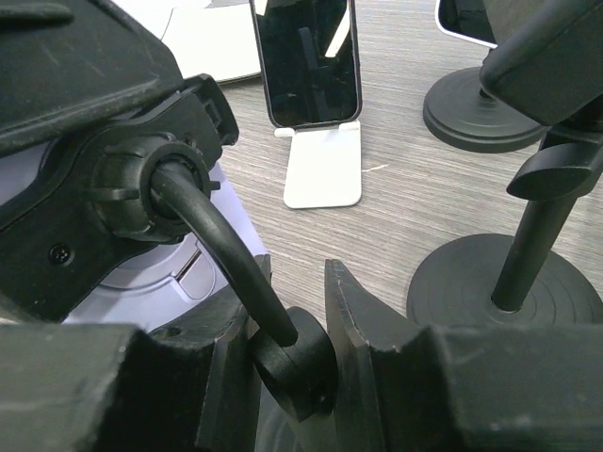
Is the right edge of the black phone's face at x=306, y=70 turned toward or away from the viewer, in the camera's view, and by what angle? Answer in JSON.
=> {"direction": "toward", "degrees": 11}
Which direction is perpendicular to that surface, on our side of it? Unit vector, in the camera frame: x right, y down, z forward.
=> x=-0.20, y=0.39, z=-0.90
